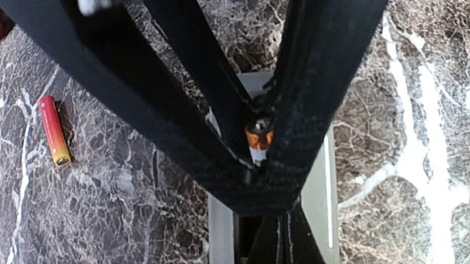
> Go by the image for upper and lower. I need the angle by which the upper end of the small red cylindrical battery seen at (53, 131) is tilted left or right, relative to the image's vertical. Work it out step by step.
Ends: upper (45, 96); lower (63, 165)
Result: left by 15°
